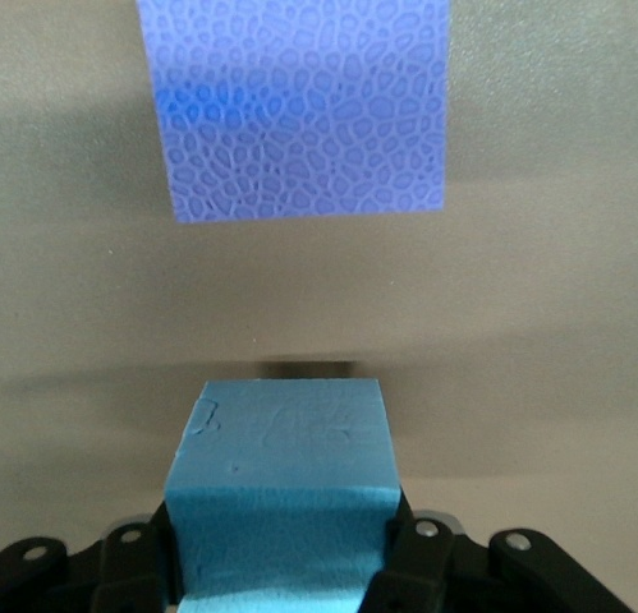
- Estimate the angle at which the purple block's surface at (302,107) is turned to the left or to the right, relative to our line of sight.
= 4 degrees to the left
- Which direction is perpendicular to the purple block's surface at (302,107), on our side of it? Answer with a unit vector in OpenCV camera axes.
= [-0.04, 0.38, -0.92]
